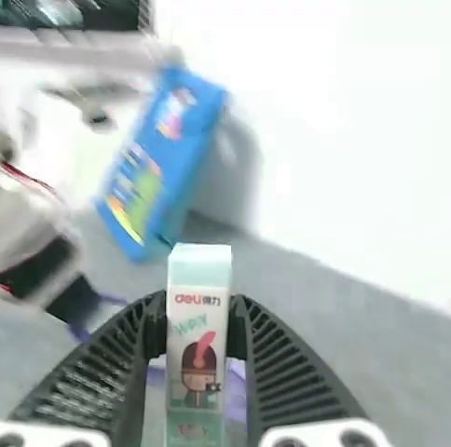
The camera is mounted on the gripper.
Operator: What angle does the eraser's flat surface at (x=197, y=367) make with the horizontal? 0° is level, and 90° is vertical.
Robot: 73 degrees.
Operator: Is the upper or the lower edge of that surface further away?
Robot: Lower.
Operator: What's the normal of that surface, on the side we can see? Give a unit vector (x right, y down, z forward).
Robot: x=0.02, y=0.17, z=-0.99
